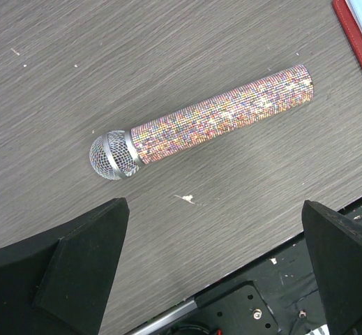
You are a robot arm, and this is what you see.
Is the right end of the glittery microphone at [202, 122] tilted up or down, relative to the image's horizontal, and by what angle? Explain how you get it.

Ends: right [311, 79]; left [92, 166]
Result: Up by 22 degrees

